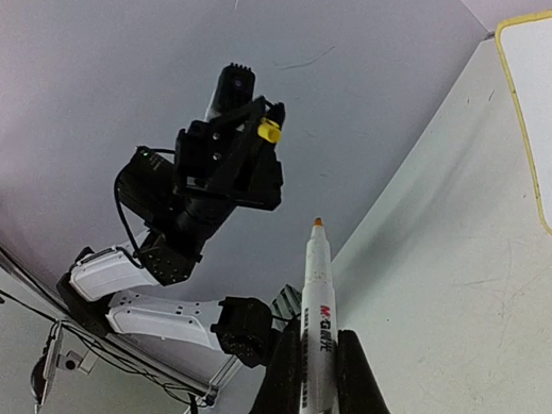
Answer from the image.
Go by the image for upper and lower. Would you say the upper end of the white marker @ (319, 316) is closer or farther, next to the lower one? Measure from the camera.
farther

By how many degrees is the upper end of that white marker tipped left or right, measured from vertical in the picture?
0°

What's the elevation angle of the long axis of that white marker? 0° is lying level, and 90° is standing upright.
2°

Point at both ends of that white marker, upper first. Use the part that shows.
(318, 218) and (320, 413)

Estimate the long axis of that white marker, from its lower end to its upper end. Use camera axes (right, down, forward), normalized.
[0.10, -0.54, 0.84]

